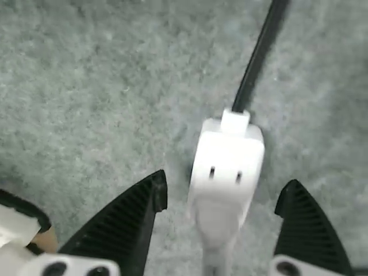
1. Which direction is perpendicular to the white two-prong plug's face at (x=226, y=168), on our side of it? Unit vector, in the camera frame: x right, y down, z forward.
(-0.10, 0.39, -0.91)
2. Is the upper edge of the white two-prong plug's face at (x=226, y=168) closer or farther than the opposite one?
Closer.
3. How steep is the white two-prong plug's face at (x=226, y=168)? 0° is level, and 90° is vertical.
7 degrees.
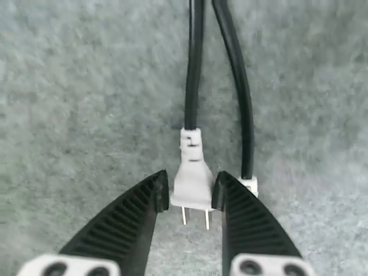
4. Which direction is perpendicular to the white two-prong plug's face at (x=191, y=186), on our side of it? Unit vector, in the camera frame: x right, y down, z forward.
(-0.08, 0.24, -0.97)
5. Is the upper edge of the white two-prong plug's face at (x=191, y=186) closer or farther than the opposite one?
Closer.
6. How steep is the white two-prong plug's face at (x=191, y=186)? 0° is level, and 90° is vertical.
14 degrees.
